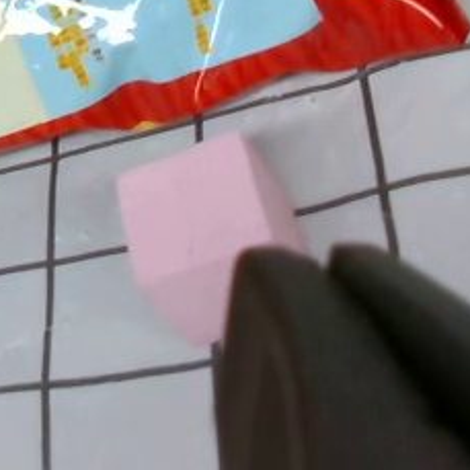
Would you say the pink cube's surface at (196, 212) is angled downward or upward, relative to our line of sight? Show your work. Normal (right, down, forward): x=-0.32, y=-0.49, z=-0.81
Result: up
